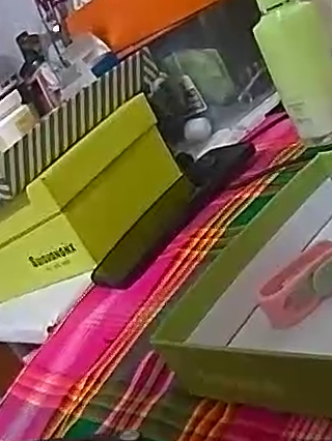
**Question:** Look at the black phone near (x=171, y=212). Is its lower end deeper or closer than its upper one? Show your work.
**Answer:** Ends: lower (x=100, y=290); upper (x=247, y=139)
Axis, upper to lower (right, down, forward): x=-0.69, y=0.65, z=-0.32
Result: Closer.

